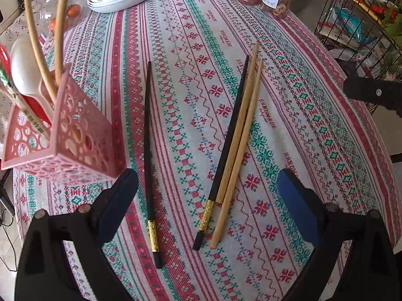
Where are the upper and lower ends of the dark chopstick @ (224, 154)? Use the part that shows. (248, 55) and (195, 250)
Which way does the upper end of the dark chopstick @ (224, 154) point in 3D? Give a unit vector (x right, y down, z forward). [0.30, -0.91, 0.30]
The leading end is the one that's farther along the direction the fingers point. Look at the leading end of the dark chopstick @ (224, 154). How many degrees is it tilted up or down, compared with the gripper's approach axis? 47° up
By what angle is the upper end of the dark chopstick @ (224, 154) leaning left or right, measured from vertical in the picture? 15° right
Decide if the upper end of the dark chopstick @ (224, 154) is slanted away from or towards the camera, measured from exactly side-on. away
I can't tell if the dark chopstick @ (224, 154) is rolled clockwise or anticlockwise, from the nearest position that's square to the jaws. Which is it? clockwise
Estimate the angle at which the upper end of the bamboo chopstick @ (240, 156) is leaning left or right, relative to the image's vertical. 15° right
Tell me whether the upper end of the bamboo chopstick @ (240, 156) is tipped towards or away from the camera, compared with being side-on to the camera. away
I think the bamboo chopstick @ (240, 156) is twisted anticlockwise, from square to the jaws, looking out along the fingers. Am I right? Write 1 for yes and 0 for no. 0
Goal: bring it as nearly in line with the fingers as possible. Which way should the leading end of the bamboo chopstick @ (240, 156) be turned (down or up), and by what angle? turn it 48° down
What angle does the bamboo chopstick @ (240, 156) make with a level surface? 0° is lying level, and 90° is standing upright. 1°
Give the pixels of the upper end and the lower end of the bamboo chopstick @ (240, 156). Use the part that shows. (261, 60) and (211, 248)
